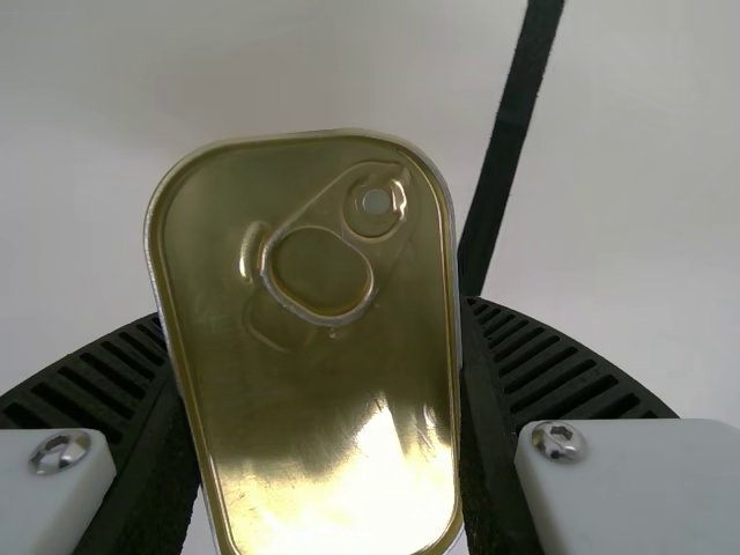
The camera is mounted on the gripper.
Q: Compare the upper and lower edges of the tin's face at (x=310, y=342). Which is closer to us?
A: The upper edge
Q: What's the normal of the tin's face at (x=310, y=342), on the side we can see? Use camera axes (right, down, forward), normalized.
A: x=0.12, y=0.13, z=-0.98
